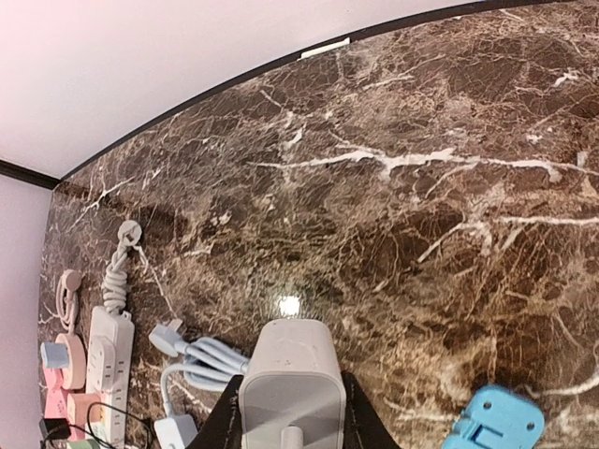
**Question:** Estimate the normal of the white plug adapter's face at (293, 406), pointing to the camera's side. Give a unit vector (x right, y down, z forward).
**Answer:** x=0.02, y=0.04, z=-1.00

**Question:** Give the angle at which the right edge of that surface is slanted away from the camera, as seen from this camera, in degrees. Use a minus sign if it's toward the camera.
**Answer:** 0

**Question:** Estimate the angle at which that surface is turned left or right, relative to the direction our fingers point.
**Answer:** 0°

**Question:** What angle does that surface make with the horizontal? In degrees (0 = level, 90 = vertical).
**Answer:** 34°

